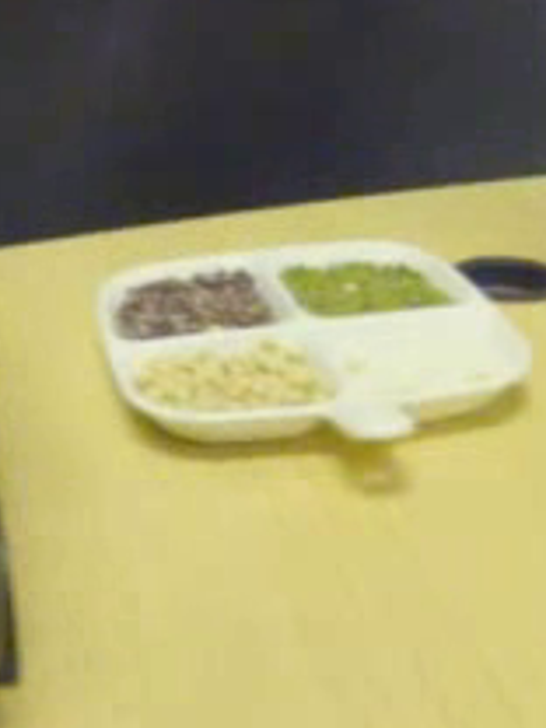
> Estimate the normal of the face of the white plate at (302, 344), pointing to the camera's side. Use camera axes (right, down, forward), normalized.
x=-0.04, y=-0.86, z=-0.51
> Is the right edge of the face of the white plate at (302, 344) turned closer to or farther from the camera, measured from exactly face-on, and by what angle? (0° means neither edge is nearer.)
3 deg closer to the camera
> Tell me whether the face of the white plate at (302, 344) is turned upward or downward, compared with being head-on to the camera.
upward
